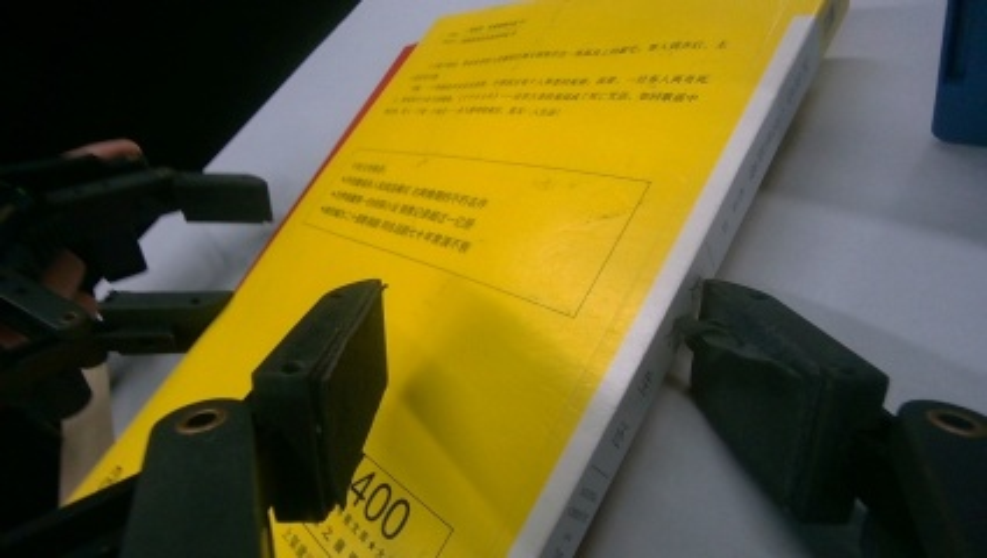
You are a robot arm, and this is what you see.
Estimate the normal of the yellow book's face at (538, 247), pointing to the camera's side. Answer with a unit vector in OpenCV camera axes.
[-0.49, -0.48, -0.72]
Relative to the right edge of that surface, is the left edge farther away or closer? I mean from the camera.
farther away
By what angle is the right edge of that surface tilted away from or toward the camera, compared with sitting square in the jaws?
toward the camera by 30°
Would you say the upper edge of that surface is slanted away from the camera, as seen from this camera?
yes
